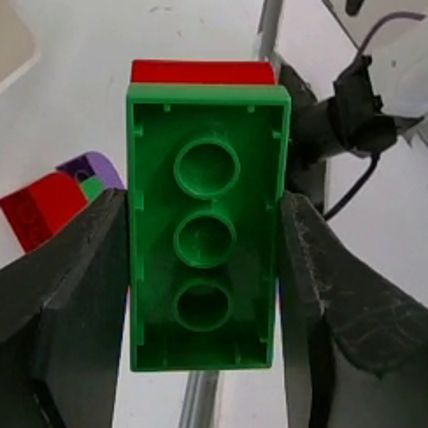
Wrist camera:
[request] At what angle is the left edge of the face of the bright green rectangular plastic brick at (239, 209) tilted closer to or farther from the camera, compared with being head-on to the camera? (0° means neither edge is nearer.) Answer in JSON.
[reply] {"direction": "closer", "degrees": 4}
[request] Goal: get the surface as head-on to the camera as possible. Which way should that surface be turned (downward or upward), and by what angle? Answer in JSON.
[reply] {"turn": "up", "degrees": 23}
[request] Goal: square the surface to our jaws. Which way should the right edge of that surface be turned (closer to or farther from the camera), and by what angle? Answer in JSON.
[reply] {"turn": "closer", "degrees": 4}
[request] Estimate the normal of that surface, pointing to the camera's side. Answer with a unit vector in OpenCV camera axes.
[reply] [0.03, 0.39, -0.92]
